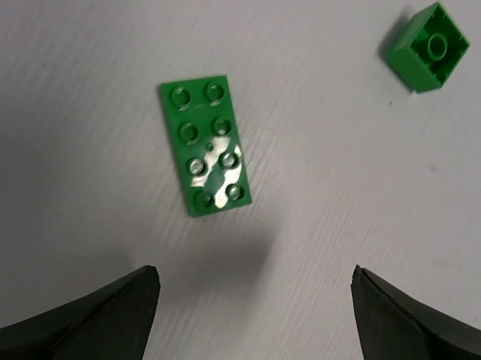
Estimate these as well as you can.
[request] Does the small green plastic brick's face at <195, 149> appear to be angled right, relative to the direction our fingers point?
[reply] Yep.
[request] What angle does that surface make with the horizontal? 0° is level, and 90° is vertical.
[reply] 2°.
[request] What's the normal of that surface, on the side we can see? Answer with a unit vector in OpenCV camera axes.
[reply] [0.23, 0.02, -0.97]
